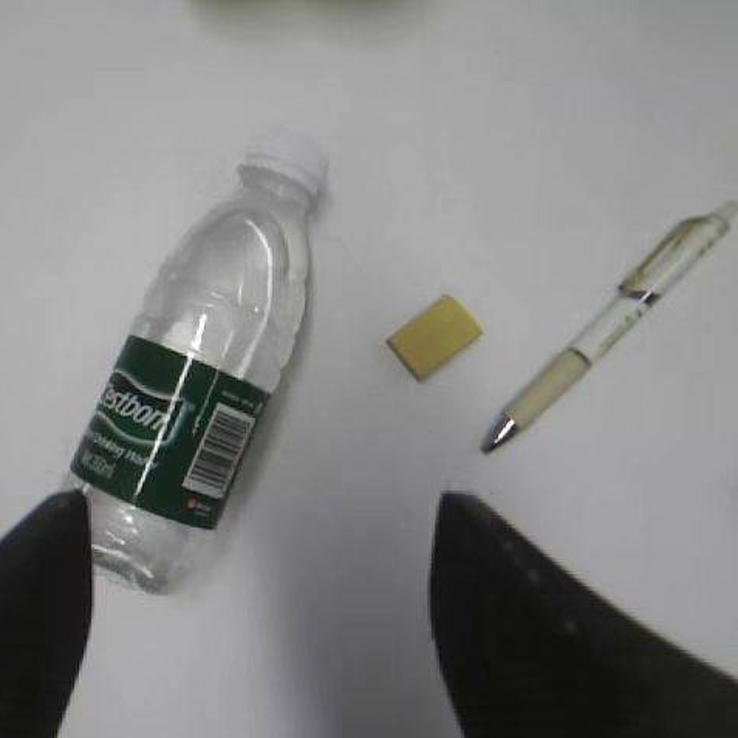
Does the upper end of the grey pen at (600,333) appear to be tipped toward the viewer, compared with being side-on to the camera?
no
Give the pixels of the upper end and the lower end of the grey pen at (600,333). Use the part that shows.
(730,199) and (484,452)
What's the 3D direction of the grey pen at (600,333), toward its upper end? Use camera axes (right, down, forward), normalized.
x=0.69, y=-0.70, z=0.17
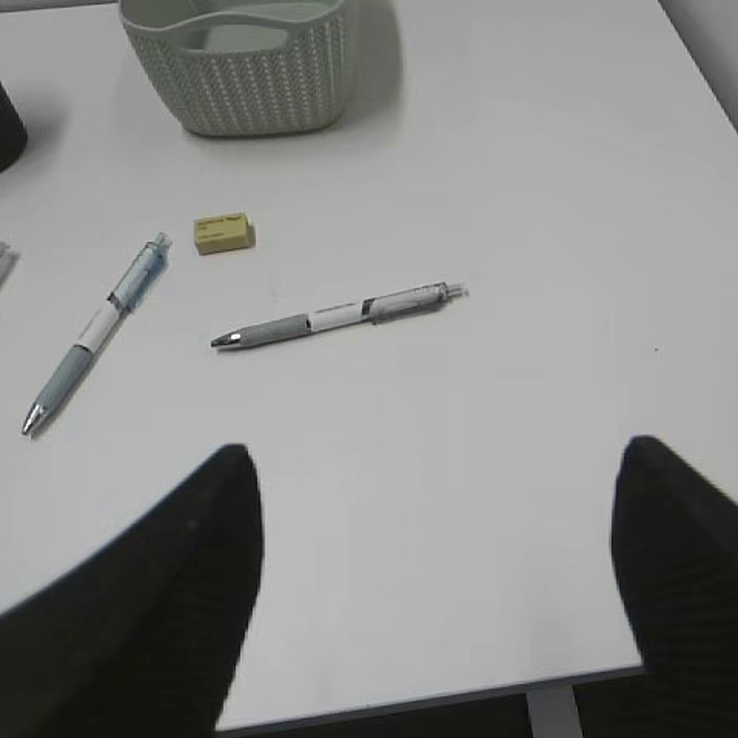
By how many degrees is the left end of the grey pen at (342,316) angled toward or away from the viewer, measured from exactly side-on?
toward by 1 degree
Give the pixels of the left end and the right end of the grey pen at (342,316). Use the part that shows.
(211,345) and (467,289)
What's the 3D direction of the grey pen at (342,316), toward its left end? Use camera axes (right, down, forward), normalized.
x=-0.97, y=0.22, z=-0.04
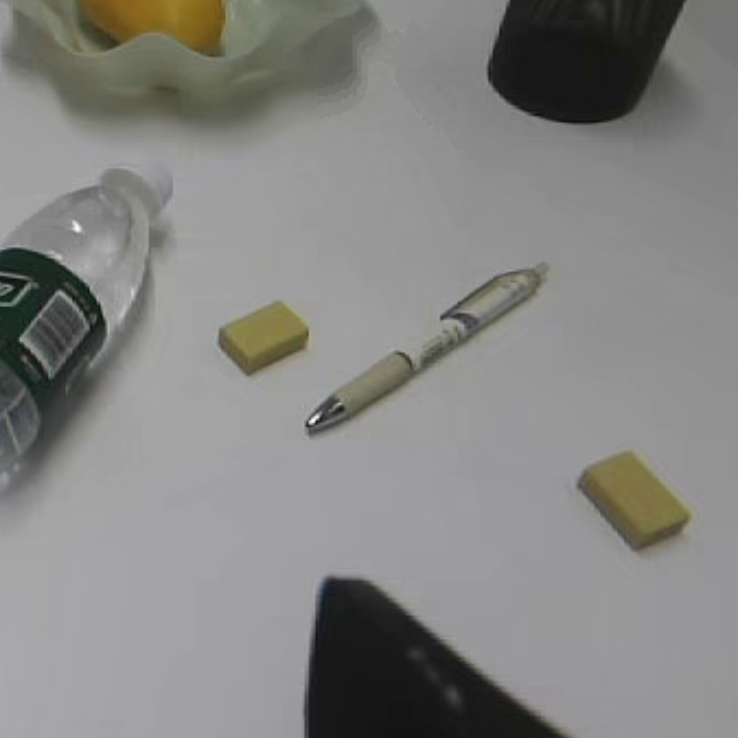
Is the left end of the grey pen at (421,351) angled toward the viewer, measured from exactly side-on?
yes
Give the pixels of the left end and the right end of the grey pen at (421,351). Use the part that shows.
(307,432) and (545,265)
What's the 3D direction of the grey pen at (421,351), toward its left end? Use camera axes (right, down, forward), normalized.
x=-0.64, y=0.47, z=-0.60
